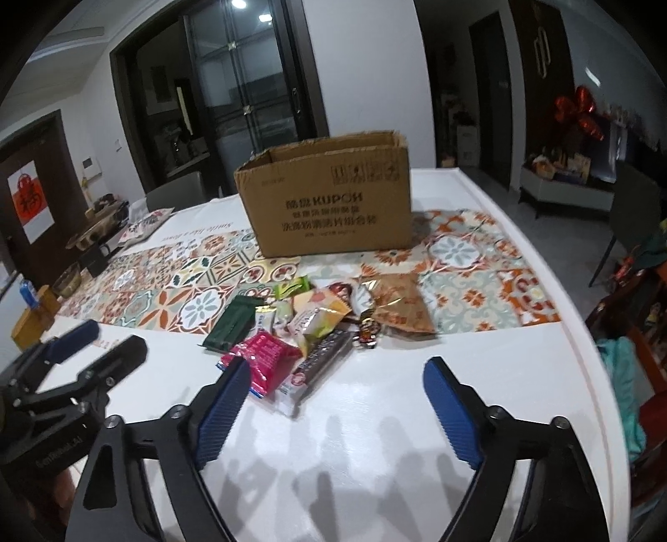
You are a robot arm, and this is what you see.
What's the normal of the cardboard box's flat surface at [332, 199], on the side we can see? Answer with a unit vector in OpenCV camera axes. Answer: (-0.13, 0.64, -0.75)
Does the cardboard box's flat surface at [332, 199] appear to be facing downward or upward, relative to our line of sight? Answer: downward
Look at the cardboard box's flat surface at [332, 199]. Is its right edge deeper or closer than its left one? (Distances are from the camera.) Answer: closer
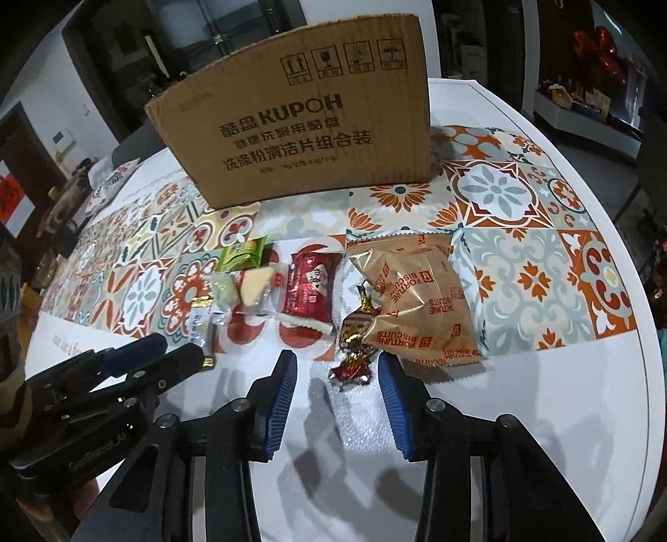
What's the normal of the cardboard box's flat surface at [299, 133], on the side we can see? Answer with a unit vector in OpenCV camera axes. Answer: (-0.10, 0.86, -0.51)
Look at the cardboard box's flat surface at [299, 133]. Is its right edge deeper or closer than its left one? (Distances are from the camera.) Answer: closer
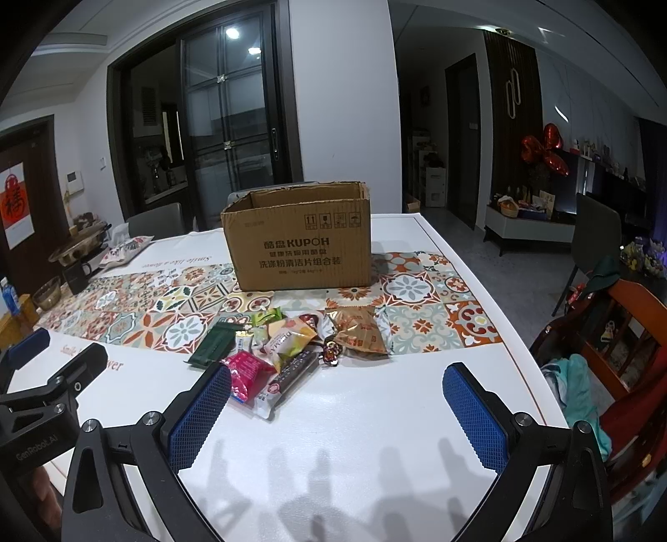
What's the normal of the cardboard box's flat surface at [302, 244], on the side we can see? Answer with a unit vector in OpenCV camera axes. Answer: (-0.05, 0.52, -0.85)
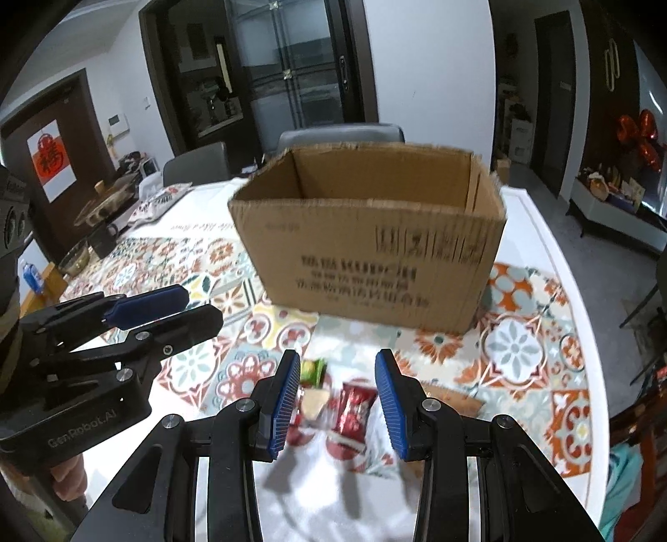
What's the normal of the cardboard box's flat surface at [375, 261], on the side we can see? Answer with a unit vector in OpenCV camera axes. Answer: (-0.31, 0.71, -0.63)
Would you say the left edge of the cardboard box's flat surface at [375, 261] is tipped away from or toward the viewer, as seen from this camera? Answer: away from the viewer
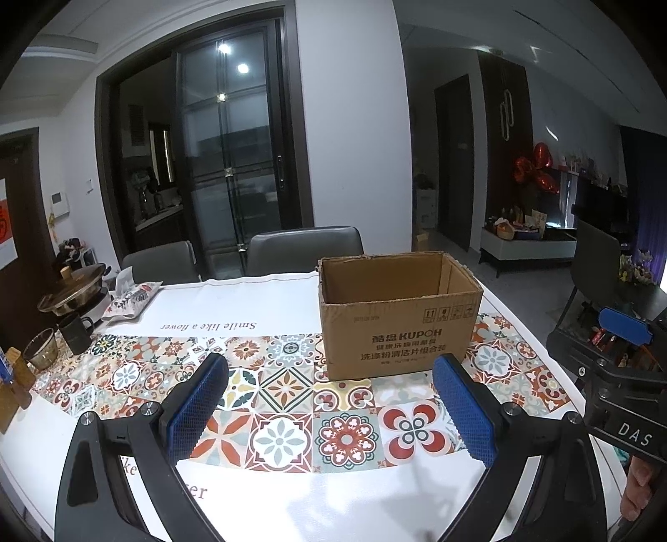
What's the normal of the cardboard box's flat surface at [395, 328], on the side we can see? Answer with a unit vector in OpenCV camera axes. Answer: (0.03, 0.46, -0.89)
